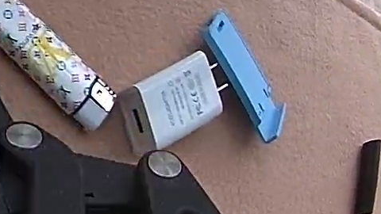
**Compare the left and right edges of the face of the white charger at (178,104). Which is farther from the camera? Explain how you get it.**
Normal (right, down, forward): (0.60, -0.16, -0.78)
Result: Right.

